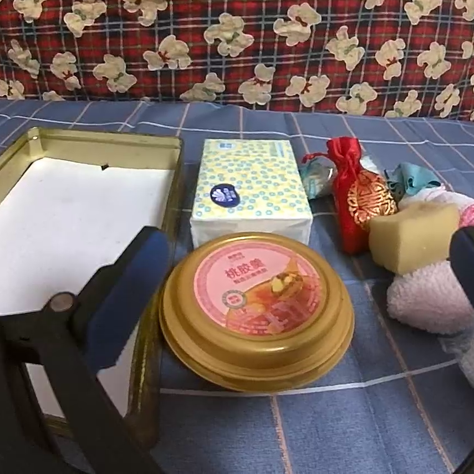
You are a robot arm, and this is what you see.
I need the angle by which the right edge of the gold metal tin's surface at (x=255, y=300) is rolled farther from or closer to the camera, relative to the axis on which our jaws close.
8° farther from the camera
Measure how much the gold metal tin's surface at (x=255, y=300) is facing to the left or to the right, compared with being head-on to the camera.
4° to the right
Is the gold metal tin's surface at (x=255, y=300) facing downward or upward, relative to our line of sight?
upward
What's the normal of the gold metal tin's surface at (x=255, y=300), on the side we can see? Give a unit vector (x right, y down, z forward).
x=0.03, y=-0.74, z=-0.67
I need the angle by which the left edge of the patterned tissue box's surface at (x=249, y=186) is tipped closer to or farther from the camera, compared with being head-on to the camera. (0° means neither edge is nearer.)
4° closer to the camera
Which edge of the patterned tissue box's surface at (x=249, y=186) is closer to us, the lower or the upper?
the lower edge
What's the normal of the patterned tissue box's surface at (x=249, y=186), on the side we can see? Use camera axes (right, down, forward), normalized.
x=0.01, y=-0.71, z=-0.71
